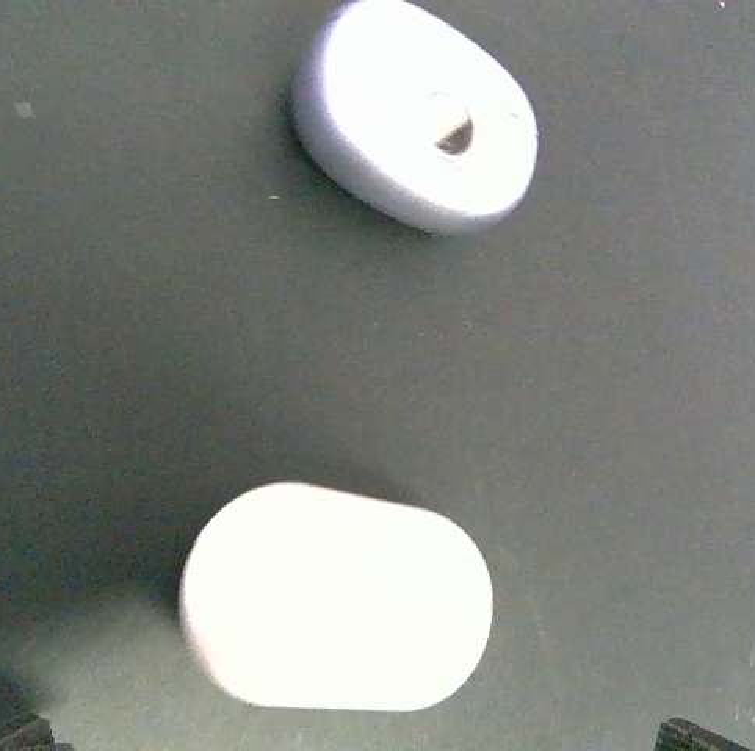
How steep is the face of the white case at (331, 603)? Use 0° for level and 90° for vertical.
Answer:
2 deg
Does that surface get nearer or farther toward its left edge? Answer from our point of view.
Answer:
Nearer
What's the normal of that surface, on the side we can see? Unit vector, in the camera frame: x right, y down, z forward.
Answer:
x=0.53, y=-0.18, z=-0.83
